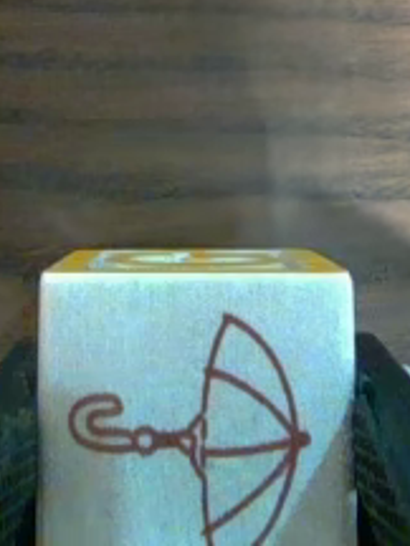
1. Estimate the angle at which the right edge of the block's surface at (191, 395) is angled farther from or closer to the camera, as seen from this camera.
farther by 2 deg
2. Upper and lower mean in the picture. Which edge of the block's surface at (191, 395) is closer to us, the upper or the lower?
upper
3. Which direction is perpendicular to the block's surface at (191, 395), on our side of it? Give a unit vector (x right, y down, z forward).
[0.05, 0.07, -1.00]
